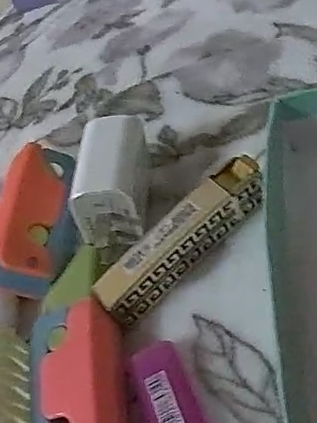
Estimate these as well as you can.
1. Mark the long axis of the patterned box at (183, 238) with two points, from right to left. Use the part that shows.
(262, 166) and (109, 314)
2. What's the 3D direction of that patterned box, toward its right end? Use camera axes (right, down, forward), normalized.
x=0.74, y=-0.66, z=0.13
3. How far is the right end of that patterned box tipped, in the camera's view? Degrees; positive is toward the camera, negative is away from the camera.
-8
